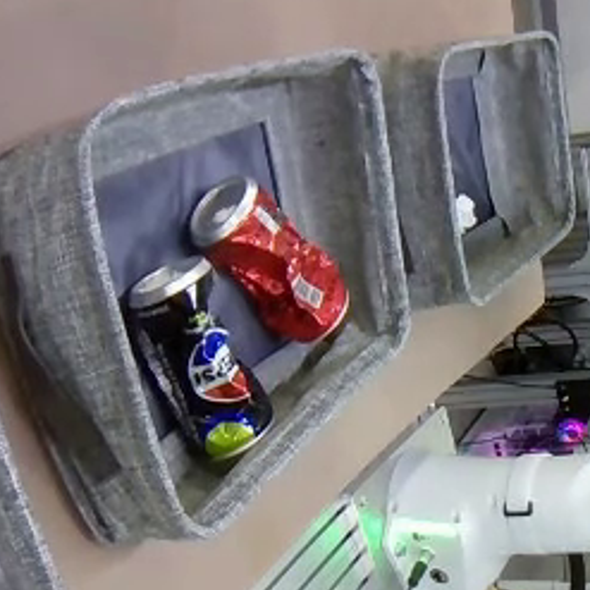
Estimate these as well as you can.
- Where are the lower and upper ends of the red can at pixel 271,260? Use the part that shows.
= 336,327 and 208,192
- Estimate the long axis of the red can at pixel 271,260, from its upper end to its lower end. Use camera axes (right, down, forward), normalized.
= [0.54, 0.54, 0.64]
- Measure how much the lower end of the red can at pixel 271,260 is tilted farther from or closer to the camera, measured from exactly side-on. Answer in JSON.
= {"direction": "farther", "degrees": 38}
